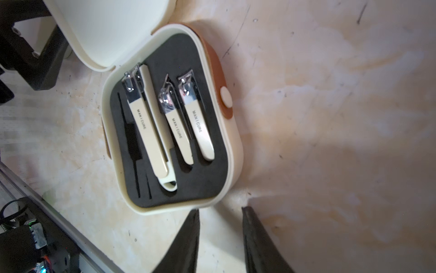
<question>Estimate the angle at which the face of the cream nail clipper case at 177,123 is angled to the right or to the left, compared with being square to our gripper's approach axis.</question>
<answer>Left by 25°.</answer>
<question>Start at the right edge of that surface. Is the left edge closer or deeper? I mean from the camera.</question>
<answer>Deeper.</answer>
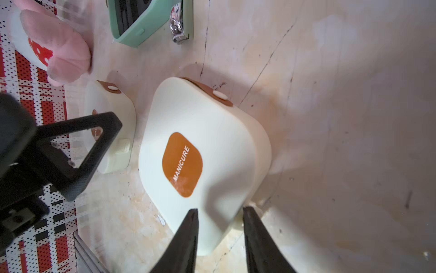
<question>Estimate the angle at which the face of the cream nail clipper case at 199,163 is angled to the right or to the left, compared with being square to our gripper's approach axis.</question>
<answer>Left by 35°.</answer>
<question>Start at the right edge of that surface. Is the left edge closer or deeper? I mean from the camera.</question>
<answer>Deeper.</answer>
